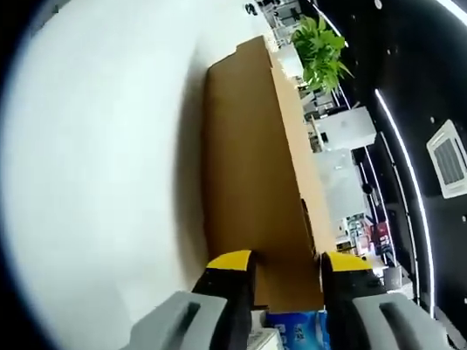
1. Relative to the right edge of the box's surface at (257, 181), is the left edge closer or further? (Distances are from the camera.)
Further
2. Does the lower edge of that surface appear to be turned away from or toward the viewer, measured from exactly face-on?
Toward
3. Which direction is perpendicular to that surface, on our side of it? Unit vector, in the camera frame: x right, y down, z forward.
[-0.62, -0.25, -0.75]
